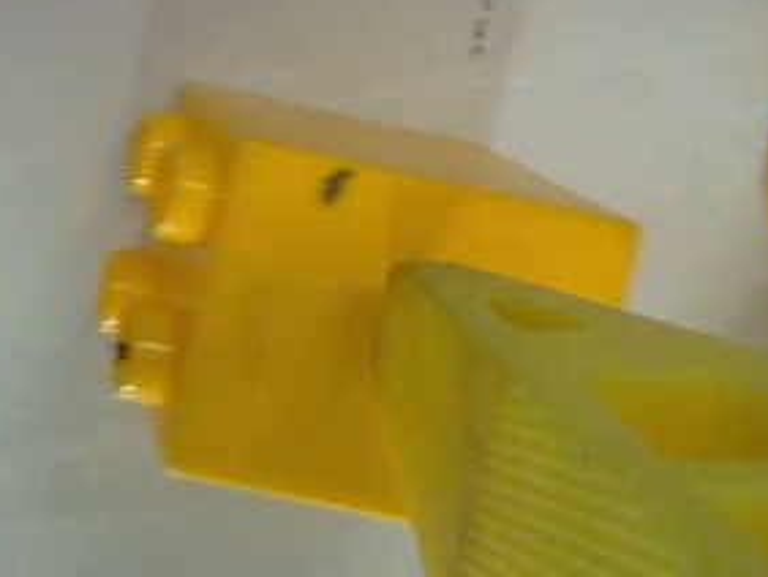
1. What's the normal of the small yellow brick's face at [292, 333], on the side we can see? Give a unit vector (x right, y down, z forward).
(0.25, 0.24, -0.94)
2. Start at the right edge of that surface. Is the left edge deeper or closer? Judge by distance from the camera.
closer
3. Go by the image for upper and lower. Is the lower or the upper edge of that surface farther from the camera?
lower
